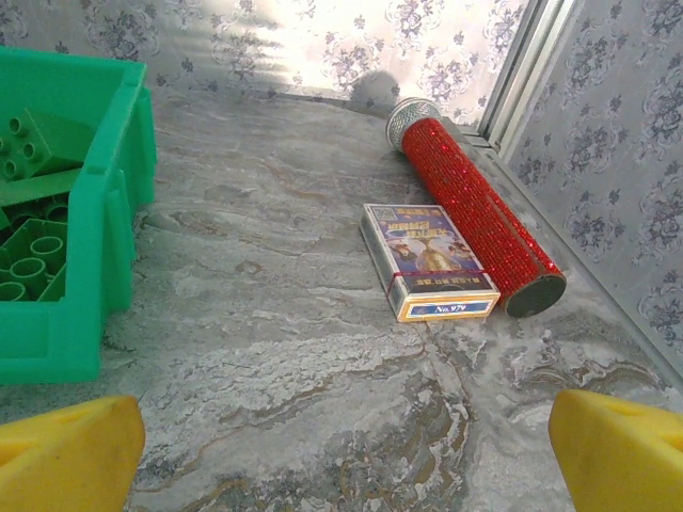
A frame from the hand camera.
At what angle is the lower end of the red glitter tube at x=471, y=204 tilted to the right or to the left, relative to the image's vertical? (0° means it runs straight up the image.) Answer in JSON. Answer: {"direction": "right", "degrees": 37}
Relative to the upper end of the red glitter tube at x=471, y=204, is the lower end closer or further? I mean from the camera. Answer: closer
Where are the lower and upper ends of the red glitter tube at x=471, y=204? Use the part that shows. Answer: x=548, y=306 and x=396, y=106
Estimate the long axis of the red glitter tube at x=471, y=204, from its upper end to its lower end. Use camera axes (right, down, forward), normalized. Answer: x=0.23, y=0.68, z=-0.70
